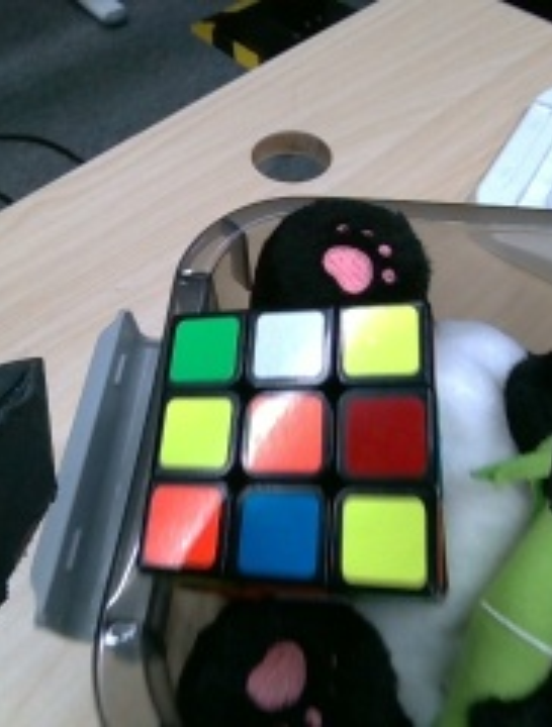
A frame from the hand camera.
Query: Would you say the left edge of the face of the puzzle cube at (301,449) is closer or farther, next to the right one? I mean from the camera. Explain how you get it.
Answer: Normal (right, down, forward): x=-0.21, y=-0.45, z=-0.87
Result: farther
